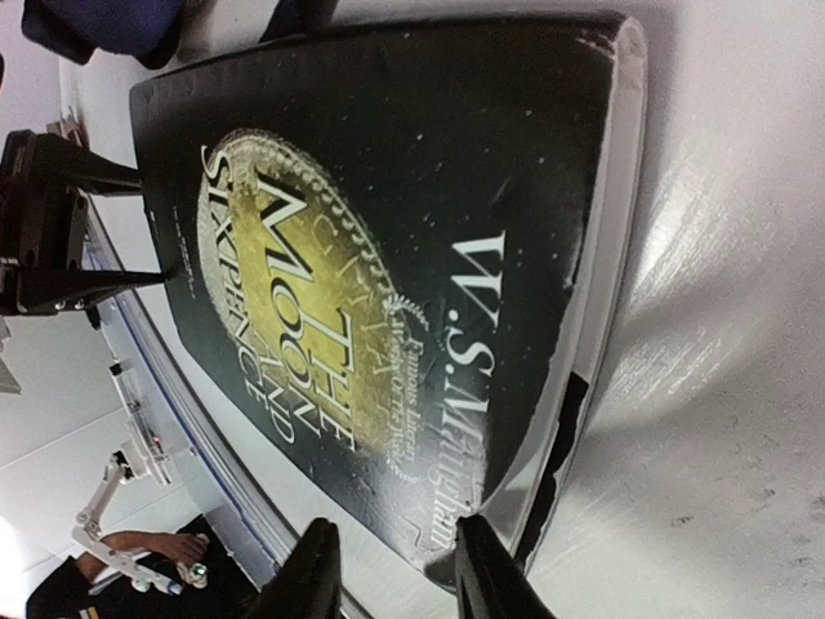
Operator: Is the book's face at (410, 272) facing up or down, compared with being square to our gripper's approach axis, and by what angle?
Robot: Down by 1°.
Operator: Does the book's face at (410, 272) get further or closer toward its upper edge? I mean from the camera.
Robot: Closer.
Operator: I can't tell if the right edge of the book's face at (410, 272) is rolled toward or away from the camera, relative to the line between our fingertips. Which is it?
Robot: Toward.
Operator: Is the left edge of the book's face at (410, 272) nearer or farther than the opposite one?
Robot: Farther.
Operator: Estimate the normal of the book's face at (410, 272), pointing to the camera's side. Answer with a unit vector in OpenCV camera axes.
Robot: (-0.64, 0.36, -0.68)
